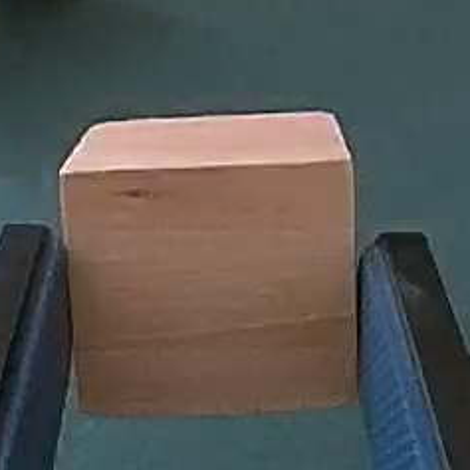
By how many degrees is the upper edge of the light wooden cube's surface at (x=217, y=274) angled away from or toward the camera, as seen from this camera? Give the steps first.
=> Normal (right, down, forward): [-0.02, 0.32, -0.95]
Result: Toward the camera by 20°
